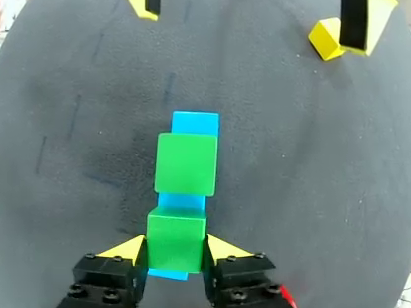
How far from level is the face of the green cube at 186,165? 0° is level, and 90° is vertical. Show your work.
Normal (right, down, forward): (0.01, -0.05, -1.00)
Up: (0.01, -0.09, -1.00)
Result: 3°
